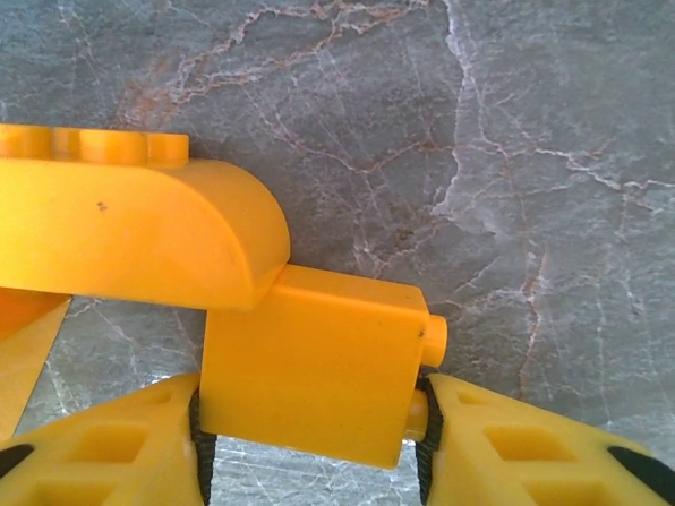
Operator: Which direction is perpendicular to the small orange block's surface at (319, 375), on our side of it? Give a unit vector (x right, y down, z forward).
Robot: [-0.04, 0.22, -0.98]
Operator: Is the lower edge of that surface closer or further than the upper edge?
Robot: Further.
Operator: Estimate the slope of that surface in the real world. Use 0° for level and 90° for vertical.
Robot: 2 deg.
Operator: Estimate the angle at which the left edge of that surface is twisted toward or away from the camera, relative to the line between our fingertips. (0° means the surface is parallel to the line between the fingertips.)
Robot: Away by 5 deg.
